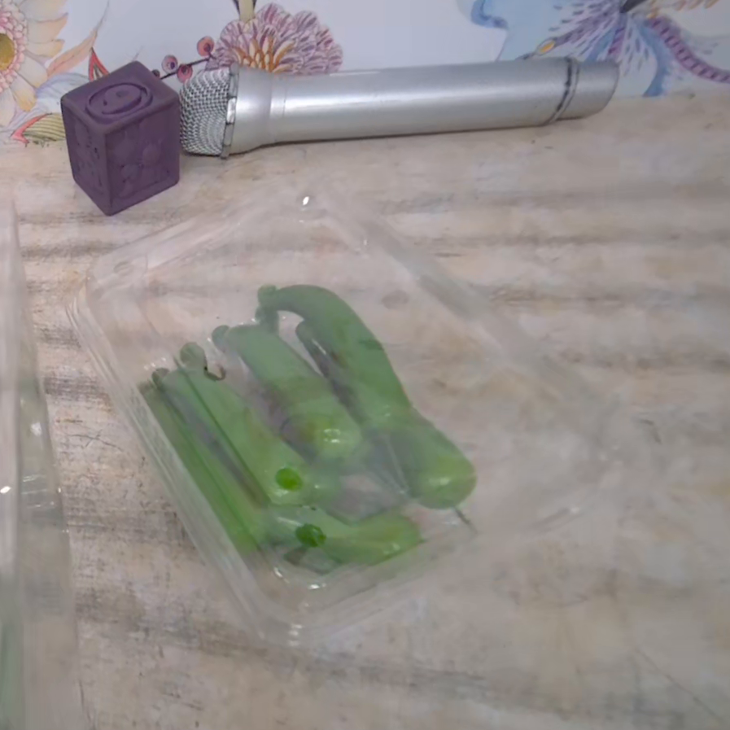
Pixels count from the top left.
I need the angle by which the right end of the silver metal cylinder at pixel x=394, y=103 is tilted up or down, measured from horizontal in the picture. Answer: up by 4°
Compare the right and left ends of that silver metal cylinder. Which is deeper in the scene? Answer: right
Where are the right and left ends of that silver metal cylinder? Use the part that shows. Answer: x=615, y=88 and x=226, y=114
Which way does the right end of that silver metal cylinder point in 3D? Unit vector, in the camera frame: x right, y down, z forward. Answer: (0.94, 0.06, 0.35)
